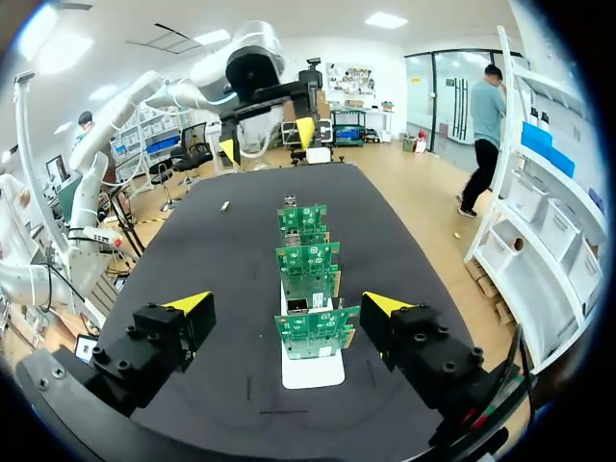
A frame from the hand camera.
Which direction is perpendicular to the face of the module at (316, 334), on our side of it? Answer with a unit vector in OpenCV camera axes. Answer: (0.10, 0.59, -0.80)
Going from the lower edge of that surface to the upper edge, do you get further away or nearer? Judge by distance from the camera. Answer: Nearer.
